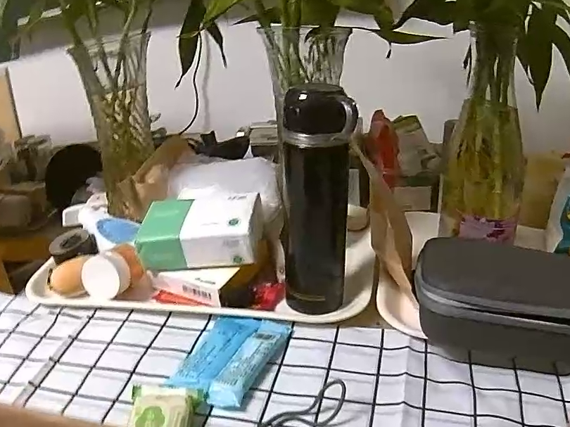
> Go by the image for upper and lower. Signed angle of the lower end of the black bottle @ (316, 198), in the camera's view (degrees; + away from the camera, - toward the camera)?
24
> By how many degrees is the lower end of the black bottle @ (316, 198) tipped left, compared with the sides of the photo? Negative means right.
2
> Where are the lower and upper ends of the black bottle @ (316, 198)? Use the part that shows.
(311, 314) and (320, 84)
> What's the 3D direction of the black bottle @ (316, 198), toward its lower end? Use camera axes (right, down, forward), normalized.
(-0.01, 0.91, 0.42)
